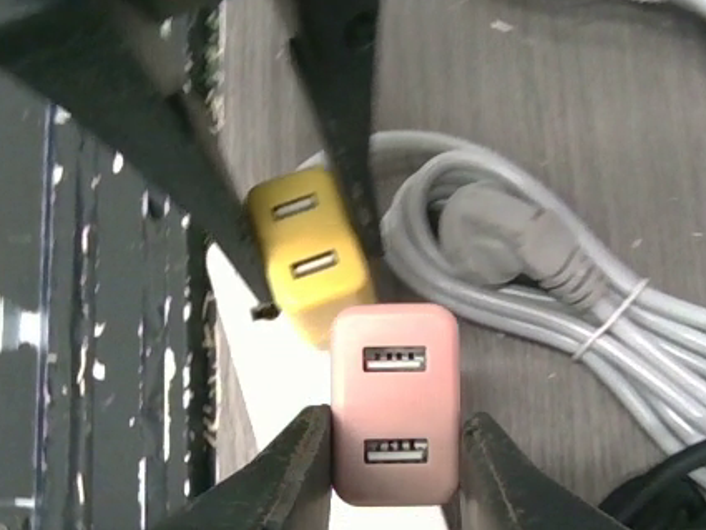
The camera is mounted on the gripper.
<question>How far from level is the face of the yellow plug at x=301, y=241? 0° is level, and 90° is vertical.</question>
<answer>7 degrees</answer>
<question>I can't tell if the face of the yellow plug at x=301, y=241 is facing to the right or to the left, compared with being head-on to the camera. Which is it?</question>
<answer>Left</answer>
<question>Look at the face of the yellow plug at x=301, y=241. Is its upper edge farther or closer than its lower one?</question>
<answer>Farther</answer>
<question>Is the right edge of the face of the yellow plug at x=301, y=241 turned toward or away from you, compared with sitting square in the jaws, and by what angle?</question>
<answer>2 degrees toward</answer>
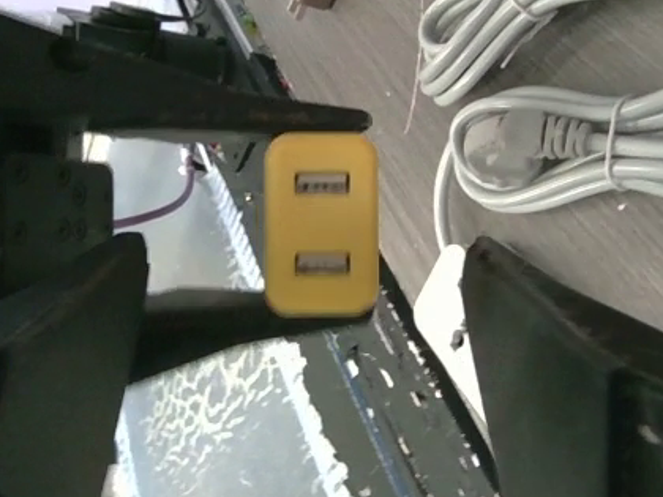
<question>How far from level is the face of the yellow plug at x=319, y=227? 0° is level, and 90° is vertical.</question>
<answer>62 degrees</answer>
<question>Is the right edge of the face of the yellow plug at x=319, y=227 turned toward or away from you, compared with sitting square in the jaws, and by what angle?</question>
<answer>3 degrees away</answer>
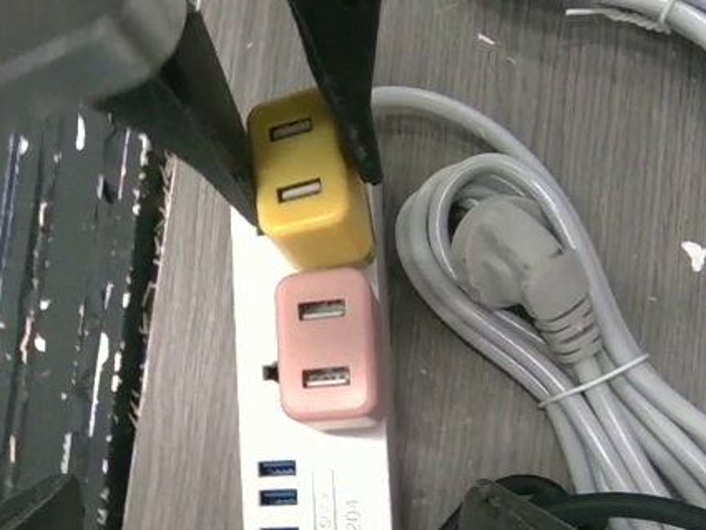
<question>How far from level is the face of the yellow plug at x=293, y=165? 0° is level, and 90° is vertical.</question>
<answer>5 degrees</answer>
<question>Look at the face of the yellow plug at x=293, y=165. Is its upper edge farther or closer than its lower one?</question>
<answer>Farther</answer>
